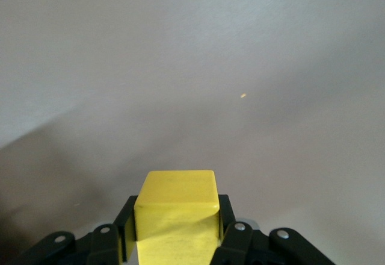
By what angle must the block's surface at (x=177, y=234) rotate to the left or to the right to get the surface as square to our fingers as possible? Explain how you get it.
Normal (right, down, forward): [-0.04, 0.22, -0.97]
Fingers: [0.00, -0.16, 0.99]
Result: turn it right by 3 deg
